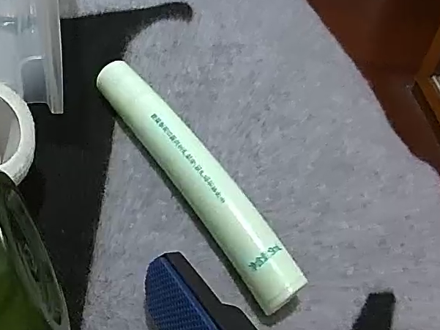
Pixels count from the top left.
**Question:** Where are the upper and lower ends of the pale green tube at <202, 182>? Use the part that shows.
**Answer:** <105, 66> and <287, 304>

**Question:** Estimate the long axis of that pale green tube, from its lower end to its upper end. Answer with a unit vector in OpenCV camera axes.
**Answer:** x=-0.61, y=-0.70, z=0.37

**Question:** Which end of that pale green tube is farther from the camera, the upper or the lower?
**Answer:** upper

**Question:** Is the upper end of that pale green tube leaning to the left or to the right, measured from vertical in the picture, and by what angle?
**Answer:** left by 37°

